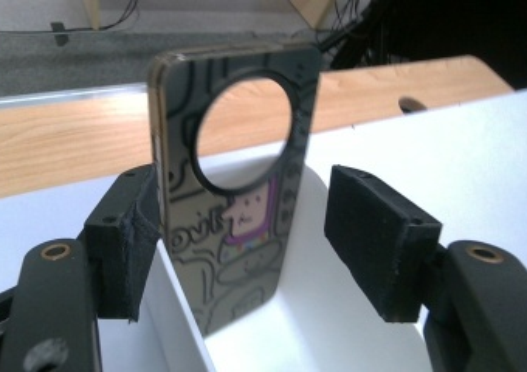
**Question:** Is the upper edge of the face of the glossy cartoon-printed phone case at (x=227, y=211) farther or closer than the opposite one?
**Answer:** closer

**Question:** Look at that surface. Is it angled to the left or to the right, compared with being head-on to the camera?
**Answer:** to the right

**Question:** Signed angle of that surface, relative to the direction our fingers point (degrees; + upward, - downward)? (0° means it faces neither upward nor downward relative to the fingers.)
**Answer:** -15

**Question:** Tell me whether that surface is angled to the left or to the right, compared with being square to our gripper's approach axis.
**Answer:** to the right

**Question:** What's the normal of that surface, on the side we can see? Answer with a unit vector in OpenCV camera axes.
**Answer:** (0.64, 0.47, -0.61)

